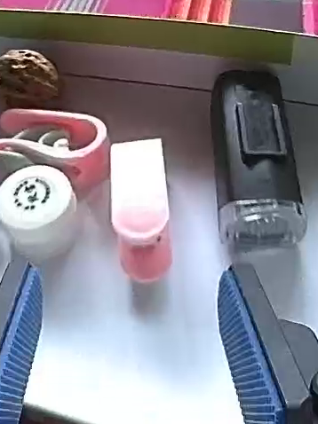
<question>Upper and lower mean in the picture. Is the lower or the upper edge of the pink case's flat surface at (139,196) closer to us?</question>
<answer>lower</answer>
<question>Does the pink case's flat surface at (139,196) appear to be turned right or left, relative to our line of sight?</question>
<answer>left</answer>
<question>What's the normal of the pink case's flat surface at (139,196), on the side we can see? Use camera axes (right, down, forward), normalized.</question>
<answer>x=-0.12, y=-0.62, z=-0.77</answer>
